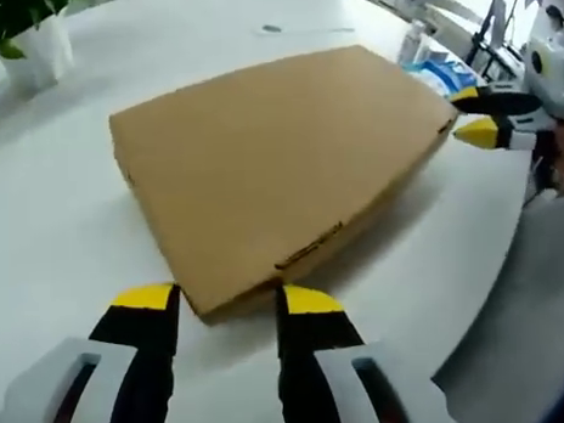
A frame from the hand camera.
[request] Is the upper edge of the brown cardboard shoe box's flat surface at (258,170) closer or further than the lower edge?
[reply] Further.
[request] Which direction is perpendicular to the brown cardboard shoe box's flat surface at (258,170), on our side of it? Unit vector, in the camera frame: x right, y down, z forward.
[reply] x=0.16, y=-0.50, z=-0.85
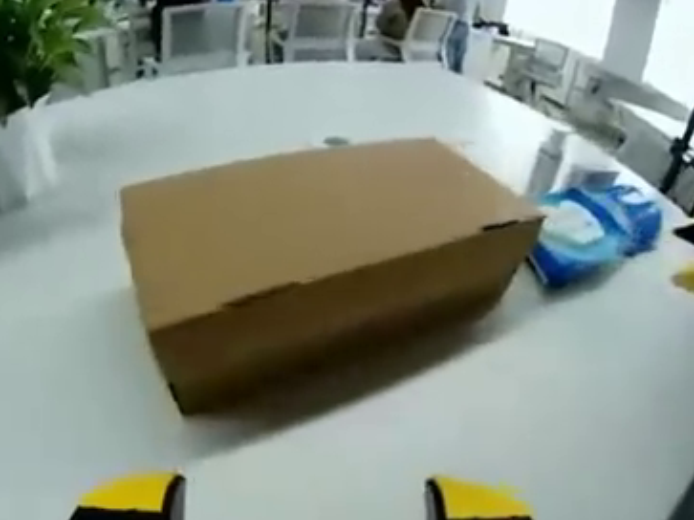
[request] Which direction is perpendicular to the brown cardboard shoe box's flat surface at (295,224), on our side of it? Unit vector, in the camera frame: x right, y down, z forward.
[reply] x=0.10, y=-0.77, z=-0.63
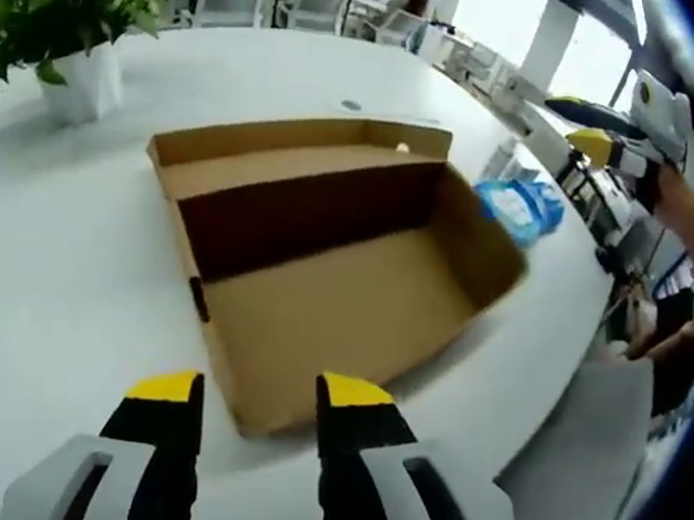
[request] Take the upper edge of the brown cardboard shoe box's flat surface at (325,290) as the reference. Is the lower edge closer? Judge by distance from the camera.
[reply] Yes.
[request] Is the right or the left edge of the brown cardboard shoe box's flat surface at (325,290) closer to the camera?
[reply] Left.
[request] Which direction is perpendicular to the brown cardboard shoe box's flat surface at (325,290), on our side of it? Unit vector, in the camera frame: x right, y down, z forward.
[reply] x=0.35, y=-0.50, z=-0.79
